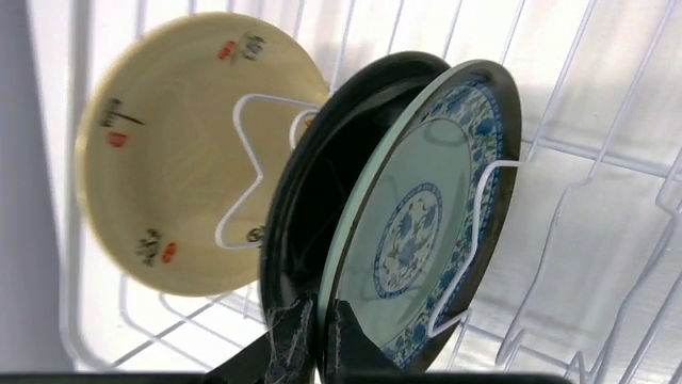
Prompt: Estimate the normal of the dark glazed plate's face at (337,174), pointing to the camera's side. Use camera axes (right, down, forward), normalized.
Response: [0.63, 0.22, -0.75]

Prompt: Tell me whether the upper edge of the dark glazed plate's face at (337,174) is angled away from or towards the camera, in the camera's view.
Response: Towards.

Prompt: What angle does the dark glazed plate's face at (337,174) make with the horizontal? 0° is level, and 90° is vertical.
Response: 64 degrees.

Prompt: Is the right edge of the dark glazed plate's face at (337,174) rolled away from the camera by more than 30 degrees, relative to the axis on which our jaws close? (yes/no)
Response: Yes.

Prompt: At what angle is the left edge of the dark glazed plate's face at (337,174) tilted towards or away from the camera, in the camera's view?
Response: 39 degrees towards.

